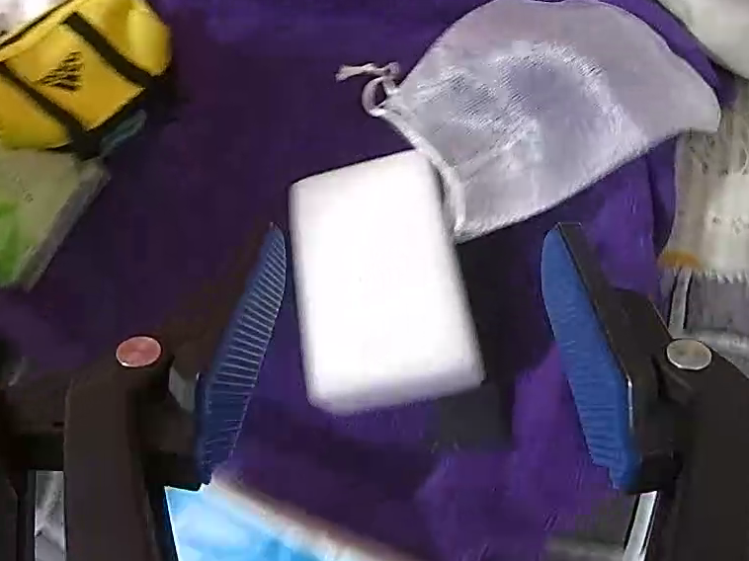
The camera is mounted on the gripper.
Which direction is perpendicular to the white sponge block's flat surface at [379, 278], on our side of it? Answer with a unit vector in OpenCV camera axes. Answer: (-0.30, -0.35, -0.89)
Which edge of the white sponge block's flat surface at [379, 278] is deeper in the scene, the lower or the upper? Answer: Upper
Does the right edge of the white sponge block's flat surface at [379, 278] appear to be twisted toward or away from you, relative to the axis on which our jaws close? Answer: Toward
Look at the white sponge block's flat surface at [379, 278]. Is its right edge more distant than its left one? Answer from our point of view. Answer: No
